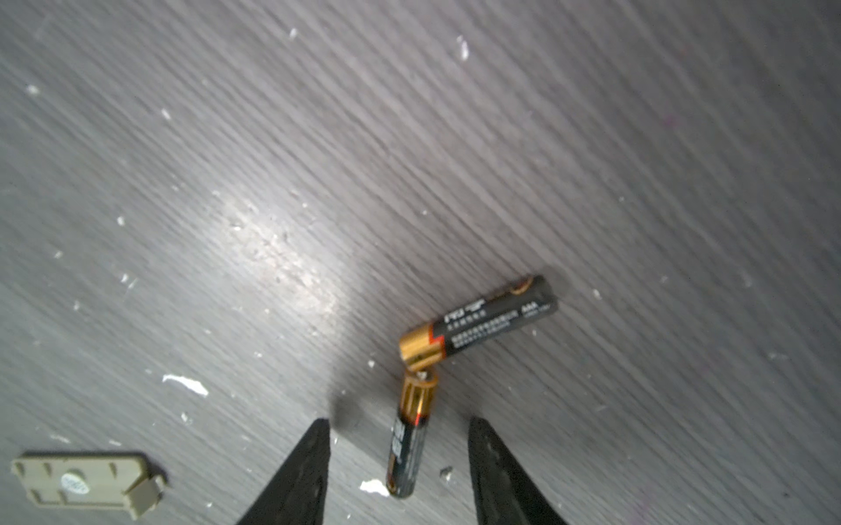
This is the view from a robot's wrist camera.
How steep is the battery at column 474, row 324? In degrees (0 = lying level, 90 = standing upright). 3°
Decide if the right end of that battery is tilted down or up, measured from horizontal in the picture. up
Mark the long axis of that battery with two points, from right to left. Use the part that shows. column 552, row 288 and column 402, row 358
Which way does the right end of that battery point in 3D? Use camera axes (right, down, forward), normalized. [0.90, -0.43, -0.08]
